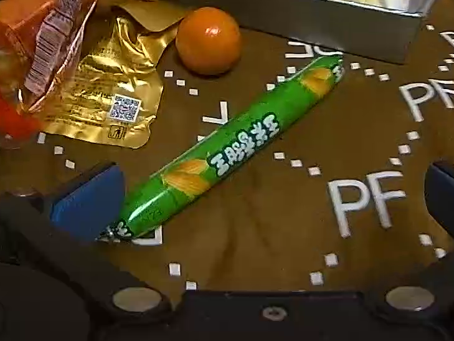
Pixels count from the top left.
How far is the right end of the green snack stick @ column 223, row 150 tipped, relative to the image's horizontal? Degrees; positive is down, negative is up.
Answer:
-37
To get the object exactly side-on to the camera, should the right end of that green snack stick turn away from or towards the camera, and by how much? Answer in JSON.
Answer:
{"turn": "towards", "degrees": 26}
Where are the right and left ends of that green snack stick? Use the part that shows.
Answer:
column 342, row 58 and column 102, row 239
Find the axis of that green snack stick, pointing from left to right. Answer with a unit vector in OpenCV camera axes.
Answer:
(0.73, -0.57, 0.37)
